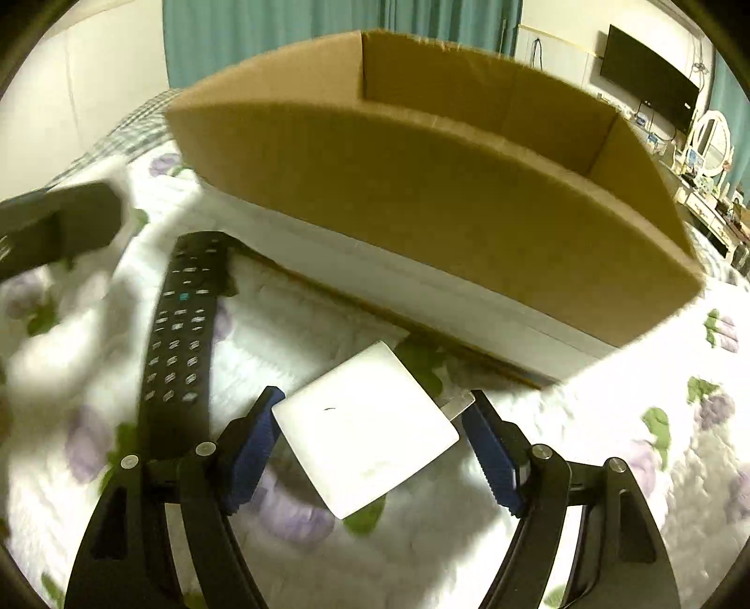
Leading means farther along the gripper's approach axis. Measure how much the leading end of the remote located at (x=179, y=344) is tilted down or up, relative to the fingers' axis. 43° up
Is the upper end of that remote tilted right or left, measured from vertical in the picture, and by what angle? 9° right
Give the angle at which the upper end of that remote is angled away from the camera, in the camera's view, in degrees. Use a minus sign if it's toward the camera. 30
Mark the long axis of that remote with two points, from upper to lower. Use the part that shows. (x=209, y=228) and (x=170, y=463)
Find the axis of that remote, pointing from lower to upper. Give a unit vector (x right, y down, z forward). (-0.17, -0.81, 0.56)
